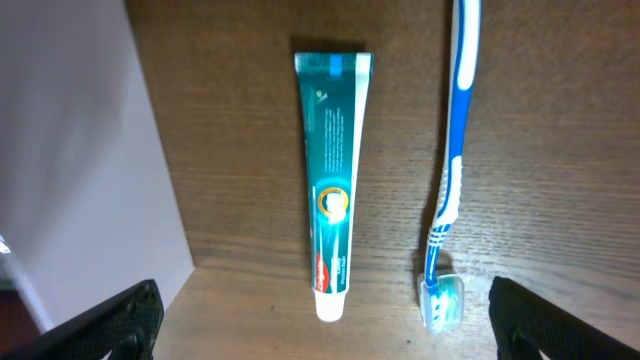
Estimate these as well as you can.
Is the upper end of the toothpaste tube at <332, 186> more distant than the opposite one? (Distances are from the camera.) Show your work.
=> Ends: upper <333, 53>; lower <330, 321>
Axis, lower to upper (right, down, forward): [0.00, -0.96, -0.29]
Result: No.
